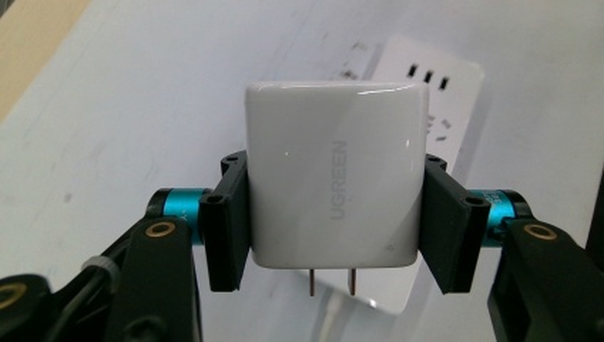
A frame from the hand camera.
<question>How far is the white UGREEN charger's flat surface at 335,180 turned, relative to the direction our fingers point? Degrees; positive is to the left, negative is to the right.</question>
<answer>1</answer>
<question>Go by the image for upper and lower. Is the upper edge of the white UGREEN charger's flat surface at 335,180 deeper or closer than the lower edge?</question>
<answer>Closer.</answer>
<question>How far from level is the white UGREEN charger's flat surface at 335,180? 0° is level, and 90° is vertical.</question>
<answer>26 degrees.</answer>
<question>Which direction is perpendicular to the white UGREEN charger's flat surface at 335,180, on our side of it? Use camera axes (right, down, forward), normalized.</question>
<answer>(-0.01, 0.19, -0.98)</answer>
